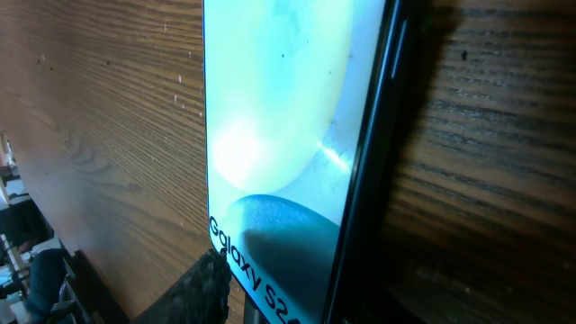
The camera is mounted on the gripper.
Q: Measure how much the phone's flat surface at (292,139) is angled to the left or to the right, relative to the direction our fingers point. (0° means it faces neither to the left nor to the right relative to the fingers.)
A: Left by 44°.
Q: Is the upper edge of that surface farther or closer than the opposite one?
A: Closer.
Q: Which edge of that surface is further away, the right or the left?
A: Left.
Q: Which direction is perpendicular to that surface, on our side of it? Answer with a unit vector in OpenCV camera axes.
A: [-0.69, 0.17, -0.71]
